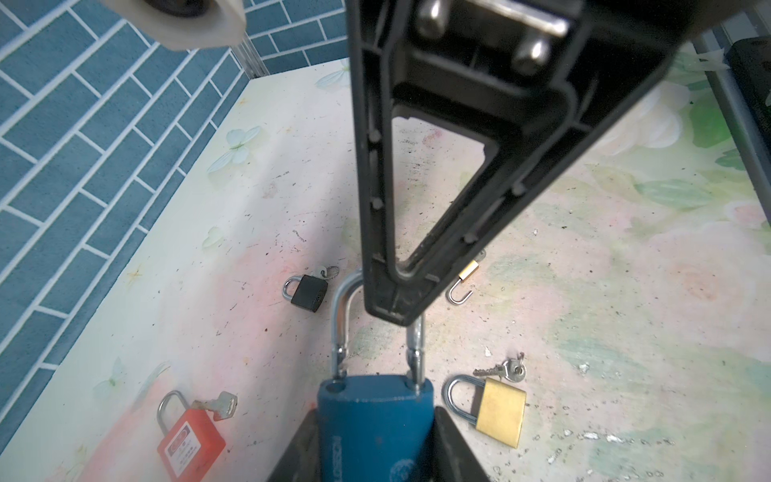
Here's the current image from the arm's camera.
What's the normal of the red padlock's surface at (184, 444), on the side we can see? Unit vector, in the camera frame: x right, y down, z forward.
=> (-0.25, -0.55, -0.80)
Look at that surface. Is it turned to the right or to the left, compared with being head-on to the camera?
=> left
